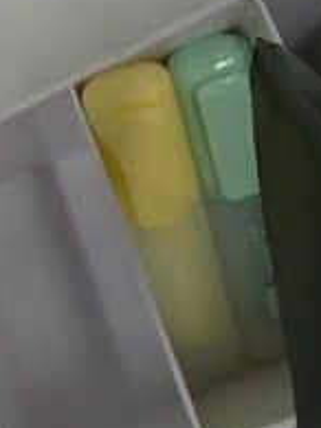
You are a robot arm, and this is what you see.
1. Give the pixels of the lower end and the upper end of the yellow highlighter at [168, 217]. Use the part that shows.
[218, 381] and [122, 68]
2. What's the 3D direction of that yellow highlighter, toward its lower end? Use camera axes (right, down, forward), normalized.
x=0.23, y=0.74, z=0.63
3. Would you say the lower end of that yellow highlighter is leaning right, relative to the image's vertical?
Yes
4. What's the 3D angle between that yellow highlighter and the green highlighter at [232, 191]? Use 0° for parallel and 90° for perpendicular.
4 degrees
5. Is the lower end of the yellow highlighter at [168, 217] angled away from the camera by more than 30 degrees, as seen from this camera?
Yes
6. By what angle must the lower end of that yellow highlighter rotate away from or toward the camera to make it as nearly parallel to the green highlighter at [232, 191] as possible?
Turn it away from the camera by 3 degrees
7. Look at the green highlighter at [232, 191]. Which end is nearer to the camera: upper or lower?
The upper end
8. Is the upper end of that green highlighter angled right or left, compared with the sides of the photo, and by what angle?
Left by 11 degrees
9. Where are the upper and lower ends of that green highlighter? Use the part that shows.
[202, 37] and [264, 361]
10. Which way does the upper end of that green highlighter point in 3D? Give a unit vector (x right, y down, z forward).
x=-0.18, y=-0.72, z=-0.67
